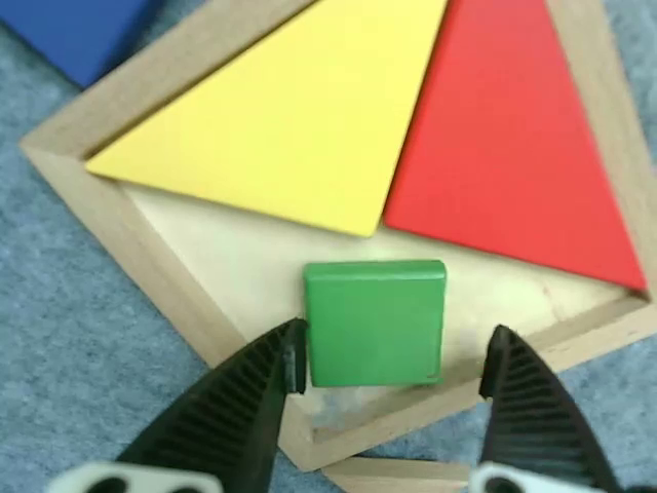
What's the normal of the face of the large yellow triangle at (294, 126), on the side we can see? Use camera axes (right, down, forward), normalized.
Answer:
[-0.05, 0.41, -0.91]
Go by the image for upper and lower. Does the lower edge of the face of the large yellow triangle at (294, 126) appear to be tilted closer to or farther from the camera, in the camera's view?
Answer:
farther from the camera
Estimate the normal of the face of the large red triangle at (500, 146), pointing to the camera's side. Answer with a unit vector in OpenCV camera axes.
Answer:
[-0.03, 0.41, -0.91]
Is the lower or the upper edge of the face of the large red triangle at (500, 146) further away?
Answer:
the lower edge
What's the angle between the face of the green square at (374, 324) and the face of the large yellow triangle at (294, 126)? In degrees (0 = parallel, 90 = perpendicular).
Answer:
1°
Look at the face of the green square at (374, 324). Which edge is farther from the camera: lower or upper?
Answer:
the lower edge
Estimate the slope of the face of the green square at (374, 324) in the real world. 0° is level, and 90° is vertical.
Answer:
1°
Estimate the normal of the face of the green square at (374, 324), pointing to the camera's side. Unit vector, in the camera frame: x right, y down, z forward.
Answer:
[-0.05, 0.43, -0.90]
